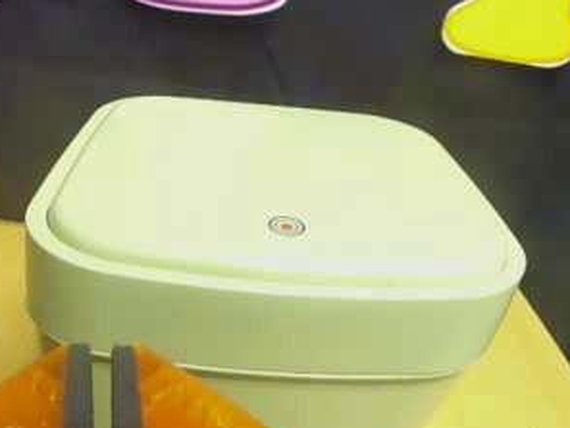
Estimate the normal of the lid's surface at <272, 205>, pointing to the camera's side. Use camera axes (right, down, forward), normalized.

[0.15, -0.87, -0.48]

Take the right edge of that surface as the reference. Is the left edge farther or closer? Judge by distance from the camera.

Closer

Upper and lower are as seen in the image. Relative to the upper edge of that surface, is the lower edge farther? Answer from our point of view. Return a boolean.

False

